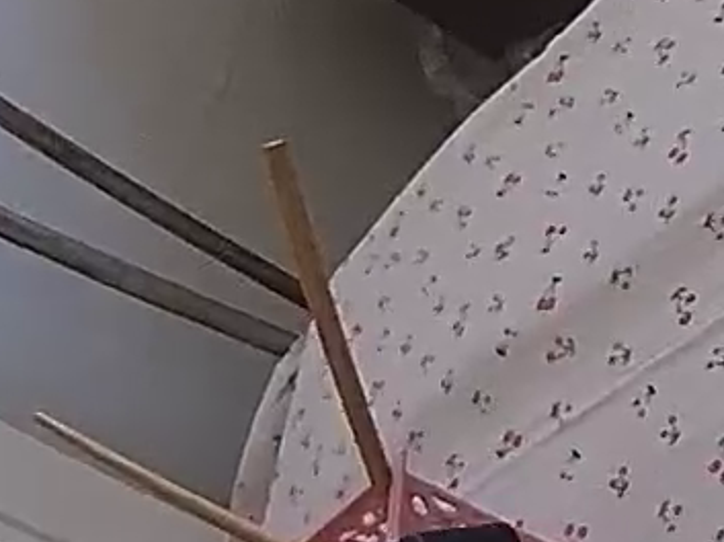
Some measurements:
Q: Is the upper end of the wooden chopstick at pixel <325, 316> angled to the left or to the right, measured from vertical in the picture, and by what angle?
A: left by 18°
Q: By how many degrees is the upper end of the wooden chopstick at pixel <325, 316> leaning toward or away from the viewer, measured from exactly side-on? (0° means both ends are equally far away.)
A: toward by 13°
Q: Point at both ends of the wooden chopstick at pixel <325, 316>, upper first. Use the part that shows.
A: <273, 139> and <385, 490>
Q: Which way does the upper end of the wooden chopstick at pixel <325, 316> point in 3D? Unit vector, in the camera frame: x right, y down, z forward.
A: x=-0.30, y=-0.93, z=-0.20
